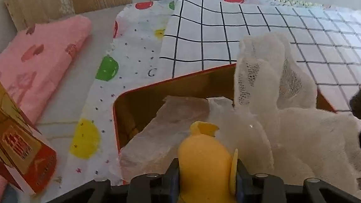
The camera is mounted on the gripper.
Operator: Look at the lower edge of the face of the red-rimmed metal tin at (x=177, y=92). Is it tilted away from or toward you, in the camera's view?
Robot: away
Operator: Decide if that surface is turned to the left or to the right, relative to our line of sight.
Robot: right
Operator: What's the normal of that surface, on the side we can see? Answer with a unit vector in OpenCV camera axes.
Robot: (0.29, 0.64, -0.72)
